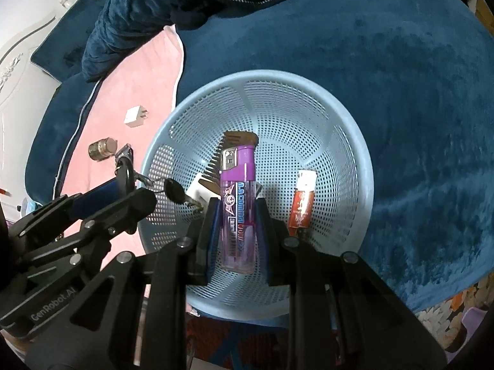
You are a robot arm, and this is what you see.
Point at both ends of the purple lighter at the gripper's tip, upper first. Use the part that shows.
238,145 and 236,273

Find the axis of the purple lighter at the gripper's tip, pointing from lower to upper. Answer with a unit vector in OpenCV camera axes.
(0.01, -1.00, 0.04)

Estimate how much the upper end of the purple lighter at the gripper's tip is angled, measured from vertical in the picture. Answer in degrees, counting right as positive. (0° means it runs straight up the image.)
1

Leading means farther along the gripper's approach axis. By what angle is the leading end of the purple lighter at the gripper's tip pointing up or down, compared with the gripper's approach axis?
up by 65°

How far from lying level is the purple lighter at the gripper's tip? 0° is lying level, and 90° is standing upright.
10°

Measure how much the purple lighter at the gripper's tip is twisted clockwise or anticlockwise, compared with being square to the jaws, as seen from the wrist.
clockwise by 1°

